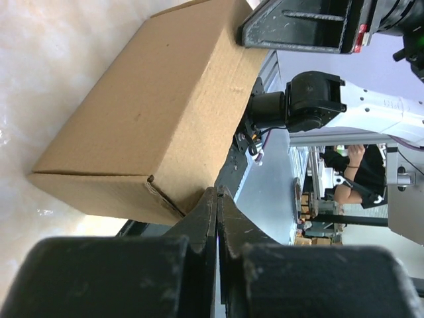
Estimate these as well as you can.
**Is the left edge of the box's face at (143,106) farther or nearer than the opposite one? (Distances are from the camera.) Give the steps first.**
Normal (right, down, forward): [-0.35, -0.59, -0.73]
Result: Farther

